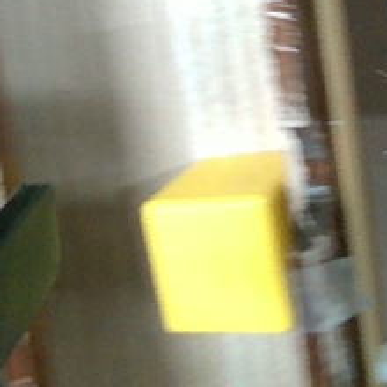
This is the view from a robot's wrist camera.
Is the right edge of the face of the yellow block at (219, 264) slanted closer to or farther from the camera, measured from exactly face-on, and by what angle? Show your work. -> Normal (right, down, forward): x=-0.45, y=0.37, z=-0.81
Result: Closer to the camera by 28 deg
